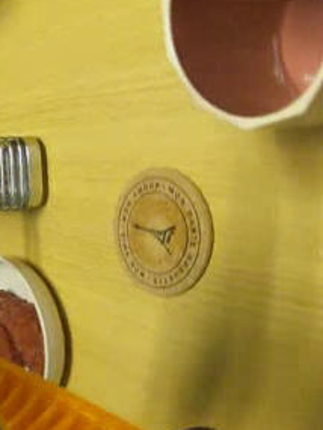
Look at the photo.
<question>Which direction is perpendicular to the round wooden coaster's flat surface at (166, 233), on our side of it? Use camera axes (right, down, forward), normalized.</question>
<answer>[-0.71, 0.06, -0.70]</answer>
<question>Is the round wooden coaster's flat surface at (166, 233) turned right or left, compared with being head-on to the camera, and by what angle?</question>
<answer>45 degrees left</answer>
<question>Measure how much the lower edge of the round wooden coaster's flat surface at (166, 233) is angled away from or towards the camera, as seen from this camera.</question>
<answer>7 degrees away</answer>
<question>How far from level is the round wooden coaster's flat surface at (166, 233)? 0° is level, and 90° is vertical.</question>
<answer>2 degrees</answer>
